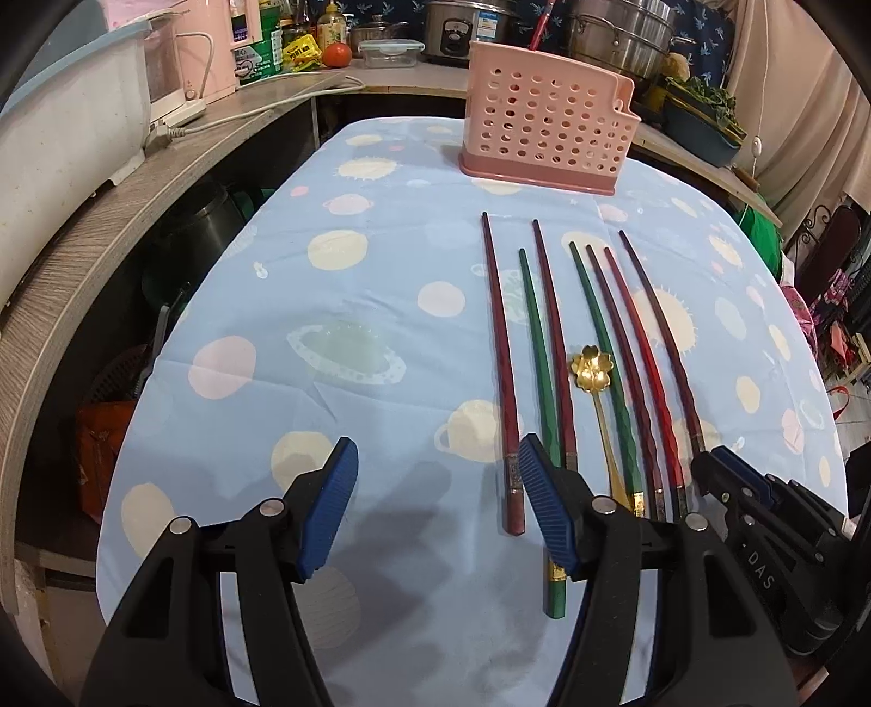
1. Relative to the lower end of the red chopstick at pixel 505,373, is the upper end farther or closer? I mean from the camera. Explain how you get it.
Ends: upper 483,212; lower 515,535
Axis, lower to upper (right, down, forward): (0.02, -0.84, 0.55)
Result: Farther
